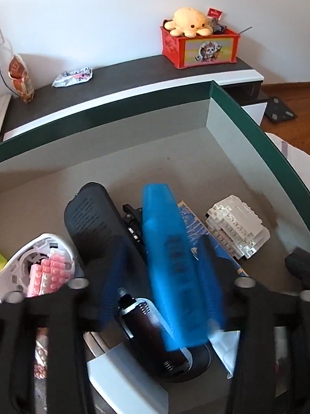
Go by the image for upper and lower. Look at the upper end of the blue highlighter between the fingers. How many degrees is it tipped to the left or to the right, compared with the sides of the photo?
Left by 14°.
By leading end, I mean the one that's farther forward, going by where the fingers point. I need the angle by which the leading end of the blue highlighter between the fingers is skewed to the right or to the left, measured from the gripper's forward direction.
Left by 12°.
